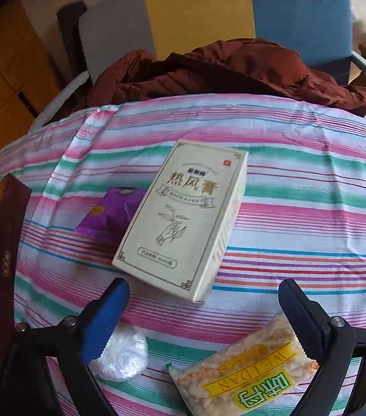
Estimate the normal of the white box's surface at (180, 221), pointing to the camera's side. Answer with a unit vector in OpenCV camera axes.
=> x=-0.21, y=-0.45, z=-0.87
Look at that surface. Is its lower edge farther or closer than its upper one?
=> Closer.
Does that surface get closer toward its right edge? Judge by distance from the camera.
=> Yes.
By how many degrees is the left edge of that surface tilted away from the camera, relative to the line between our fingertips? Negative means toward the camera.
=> 7
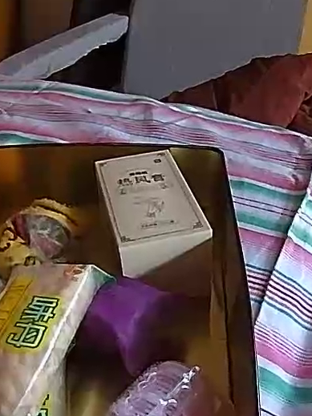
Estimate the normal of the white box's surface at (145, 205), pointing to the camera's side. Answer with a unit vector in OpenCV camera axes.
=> x=-0.04, y=-0.82, z=-0.57
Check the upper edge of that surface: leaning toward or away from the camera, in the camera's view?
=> Away.
